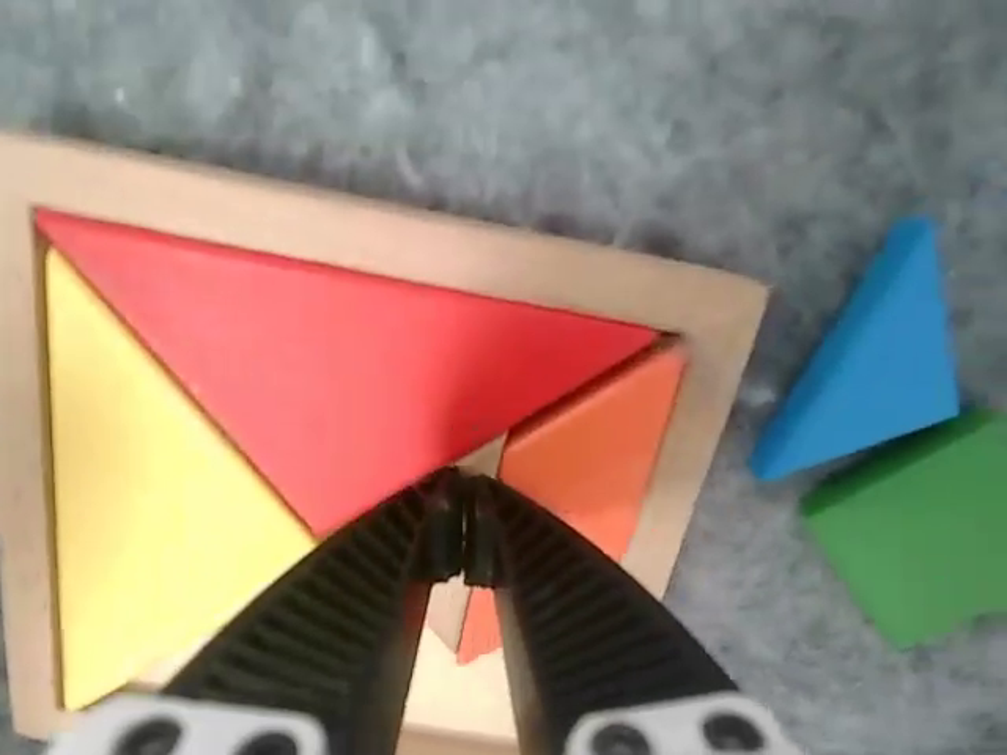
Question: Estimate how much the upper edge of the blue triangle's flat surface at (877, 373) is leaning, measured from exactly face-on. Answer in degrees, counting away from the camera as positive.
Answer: -25

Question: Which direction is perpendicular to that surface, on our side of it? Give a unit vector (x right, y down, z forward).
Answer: x=-0.04, y=0.39, z=-0.92

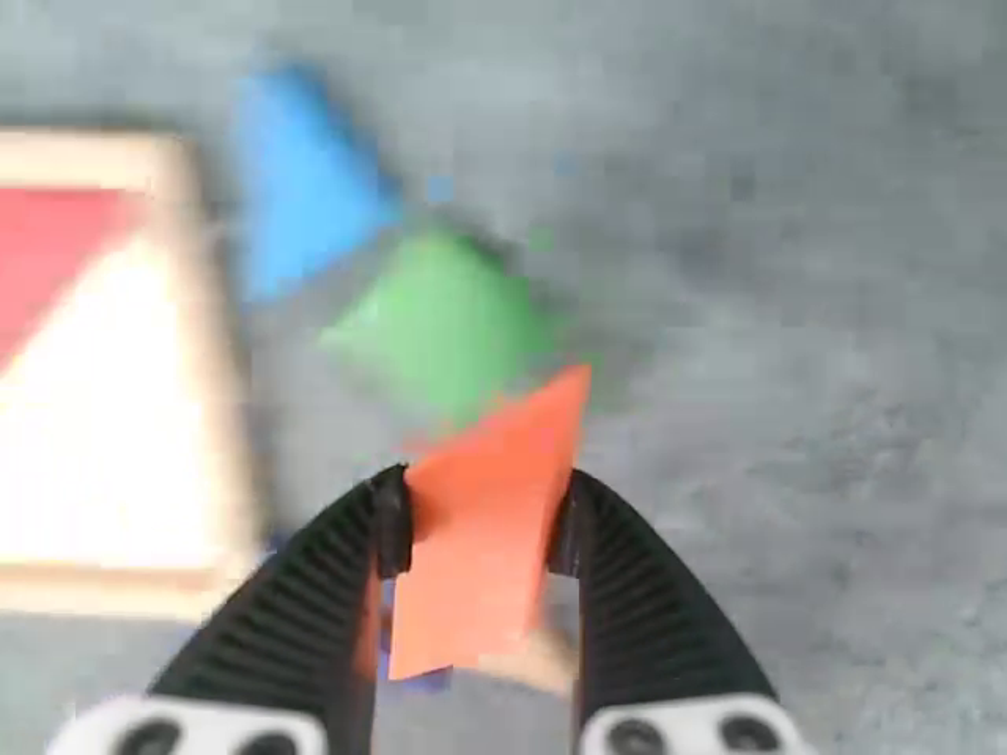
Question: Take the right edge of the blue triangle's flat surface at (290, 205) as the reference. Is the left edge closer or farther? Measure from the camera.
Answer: farther

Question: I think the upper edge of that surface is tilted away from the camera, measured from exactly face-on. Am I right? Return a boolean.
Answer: false

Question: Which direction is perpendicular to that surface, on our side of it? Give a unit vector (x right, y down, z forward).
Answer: x=-0.21, y=0.38, z=-0.90

